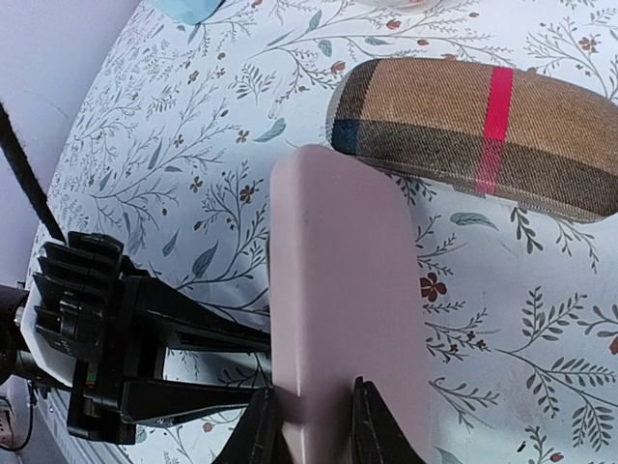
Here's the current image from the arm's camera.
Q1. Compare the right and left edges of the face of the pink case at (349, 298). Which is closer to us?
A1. The left edge

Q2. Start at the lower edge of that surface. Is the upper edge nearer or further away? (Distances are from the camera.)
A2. Further away

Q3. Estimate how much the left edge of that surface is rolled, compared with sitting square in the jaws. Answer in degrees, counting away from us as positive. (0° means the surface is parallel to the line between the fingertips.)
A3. -47

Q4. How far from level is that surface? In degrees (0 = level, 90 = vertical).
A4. 74°

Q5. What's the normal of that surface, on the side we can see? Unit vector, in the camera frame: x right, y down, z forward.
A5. x=0.72, y=-0.23, z=-0.66

